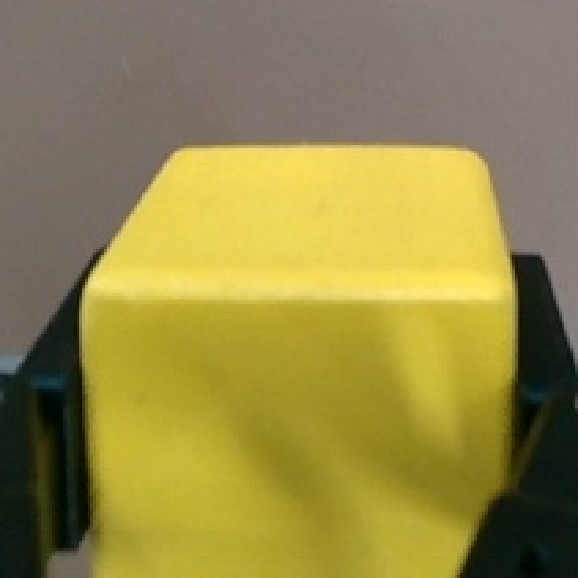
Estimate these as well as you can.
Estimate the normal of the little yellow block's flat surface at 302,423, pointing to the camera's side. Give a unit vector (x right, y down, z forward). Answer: [-0.06, 0.39, -0.92]
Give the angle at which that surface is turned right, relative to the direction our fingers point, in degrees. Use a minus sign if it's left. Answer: 2
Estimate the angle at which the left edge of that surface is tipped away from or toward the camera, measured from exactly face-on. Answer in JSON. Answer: {"direction": "away", "degrees": 3}
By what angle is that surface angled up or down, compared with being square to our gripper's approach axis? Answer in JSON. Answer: {"direction": "up", "degrees": 3}
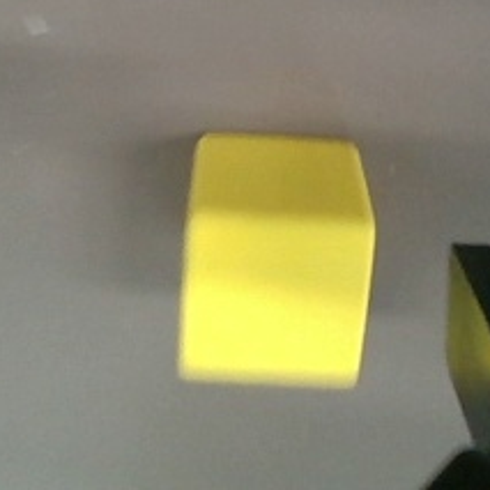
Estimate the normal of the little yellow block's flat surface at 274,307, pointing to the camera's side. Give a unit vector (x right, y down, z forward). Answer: [-0.04, 0.53, -0.85]
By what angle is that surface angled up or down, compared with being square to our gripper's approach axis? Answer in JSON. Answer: {"direction": "down", "degrees": 7}
